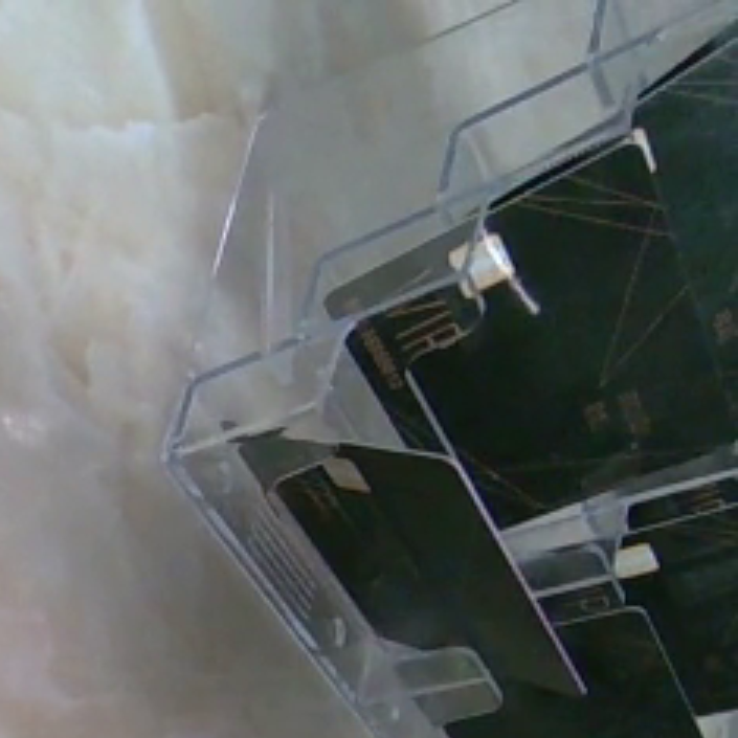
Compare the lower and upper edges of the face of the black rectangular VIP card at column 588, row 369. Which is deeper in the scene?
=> the lower edge
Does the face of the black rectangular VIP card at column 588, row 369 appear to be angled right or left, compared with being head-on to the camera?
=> right
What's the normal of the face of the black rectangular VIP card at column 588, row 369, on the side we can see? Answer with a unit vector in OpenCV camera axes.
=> (0.22, 0.62, -0.75)
